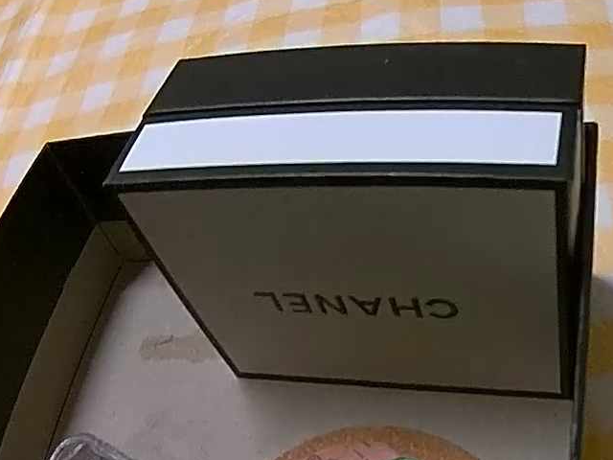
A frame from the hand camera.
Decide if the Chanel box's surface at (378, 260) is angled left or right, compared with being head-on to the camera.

Left.

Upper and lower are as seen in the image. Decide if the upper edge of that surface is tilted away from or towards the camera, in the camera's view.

Towards the camera.

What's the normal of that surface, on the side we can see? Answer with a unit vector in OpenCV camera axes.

x=-0.28, y=0.74, z=-0.61

